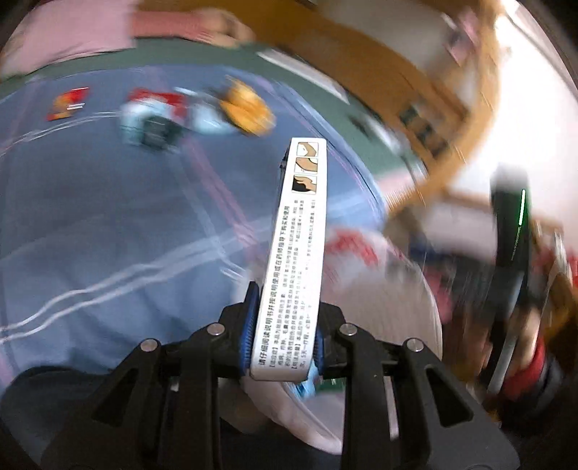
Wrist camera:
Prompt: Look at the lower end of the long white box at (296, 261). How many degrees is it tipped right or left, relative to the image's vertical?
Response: left by 7°

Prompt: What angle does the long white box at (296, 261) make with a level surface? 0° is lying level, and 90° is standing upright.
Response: 10°

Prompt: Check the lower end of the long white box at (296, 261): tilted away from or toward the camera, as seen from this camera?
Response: toward the camera

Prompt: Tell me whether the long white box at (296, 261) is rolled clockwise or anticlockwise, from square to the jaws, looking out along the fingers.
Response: clockwise

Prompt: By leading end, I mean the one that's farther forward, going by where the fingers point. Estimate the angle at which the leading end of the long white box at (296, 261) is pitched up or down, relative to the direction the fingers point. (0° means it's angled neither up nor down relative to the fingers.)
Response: up by 46°

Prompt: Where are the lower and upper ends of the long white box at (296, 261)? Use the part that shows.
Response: (279, 383) and (308, 137)

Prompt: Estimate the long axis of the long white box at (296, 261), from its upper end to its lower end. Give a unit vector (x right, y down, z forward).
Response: (-0.12, 0.88, -0.47)

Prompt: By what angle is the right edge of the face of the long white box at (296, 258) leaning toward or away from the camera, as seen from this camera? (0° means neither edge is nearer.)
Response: 0°

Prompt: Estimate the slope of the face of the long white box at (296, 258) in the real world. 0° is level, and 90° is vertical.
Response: 30°

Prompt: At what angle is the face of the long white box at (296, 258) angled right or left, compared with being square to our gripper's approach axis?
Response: left by 6°

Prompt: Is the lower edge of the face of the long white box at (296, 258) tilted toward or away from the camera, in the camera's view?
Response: toward the camera

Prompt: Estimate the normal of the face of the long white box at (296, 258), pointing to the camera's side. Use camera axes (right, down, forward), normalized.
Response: (-0.03, -0.47, -0.88)

